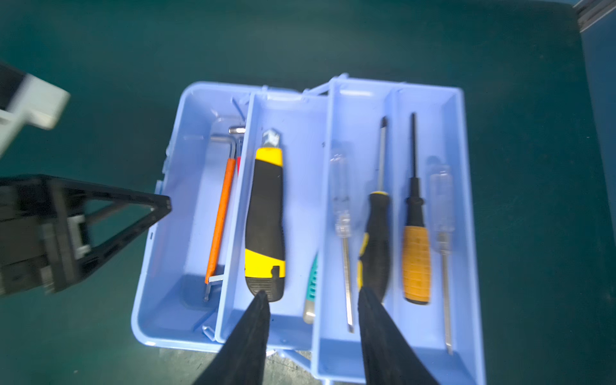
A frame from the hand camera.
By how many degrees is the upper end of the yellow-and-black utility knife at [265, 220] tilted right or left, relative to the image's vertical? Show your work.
Ends: upper [268, 146]; lower [262, 302]
Result: 2 degrees right
